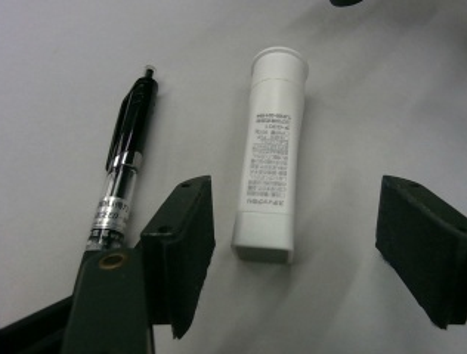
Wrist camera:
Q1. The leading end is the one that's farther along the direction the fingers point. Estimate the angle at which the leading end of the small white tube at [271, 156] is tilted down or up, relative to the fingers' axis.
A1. 44 degrees up.

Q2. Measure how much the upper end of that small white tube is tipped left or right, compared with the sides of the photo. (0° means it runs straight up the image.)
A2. 6 degrees right.

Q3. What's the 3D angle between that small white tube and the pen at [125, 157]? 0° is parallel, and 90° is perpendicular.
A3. 8 degrees.

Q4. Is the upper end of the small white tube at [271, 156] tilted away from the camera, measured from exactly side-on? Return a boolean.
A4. True

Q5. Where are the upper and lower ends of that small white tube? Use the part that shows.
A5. [283, 47] and [259, 261]

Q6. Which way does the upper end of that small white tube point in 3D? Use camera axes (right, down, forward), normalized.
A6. x=0.15, y=-0.88, z=0.46

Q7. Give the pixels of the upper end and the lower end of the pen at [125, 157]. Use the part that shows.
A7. [147, 65] and [103, 252]

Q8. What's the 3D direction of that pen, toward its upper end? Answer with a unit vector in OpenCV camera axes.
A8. x=0.02, y=-0.85, z=0.52

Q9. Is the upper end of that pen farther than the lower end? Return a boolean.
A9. True

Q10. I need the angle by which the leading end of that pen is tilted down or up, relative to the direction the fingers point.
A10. 41 degrees up.

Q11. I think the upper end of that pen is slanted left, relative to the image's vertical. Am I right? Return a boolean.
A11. False

